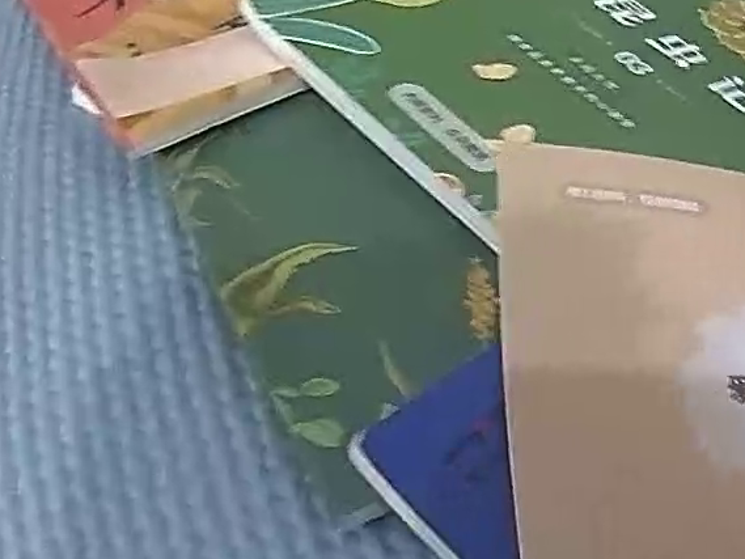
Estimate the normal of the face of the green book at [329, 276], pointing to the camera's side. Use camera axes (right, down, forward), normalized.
(0.02, -0.67, -0.75)

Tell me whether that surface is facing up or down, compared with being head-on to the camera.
up

